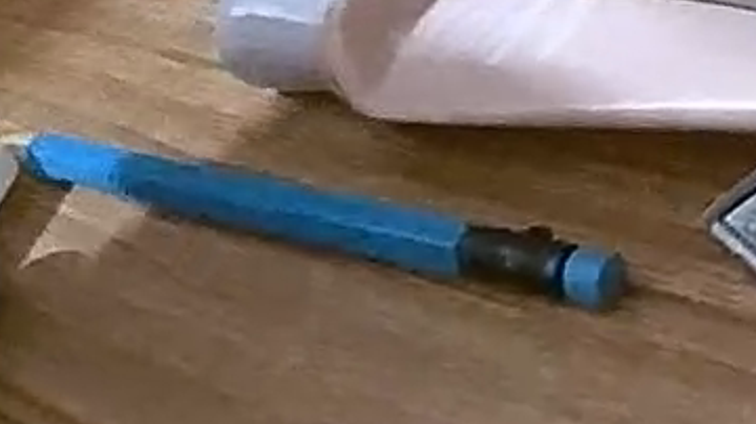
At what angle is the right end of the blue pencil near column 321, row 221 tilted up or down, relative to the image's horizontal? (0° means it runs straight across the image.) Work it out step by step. Ends: right column 627, row 287; left column 20, row 151
Result: 13° down
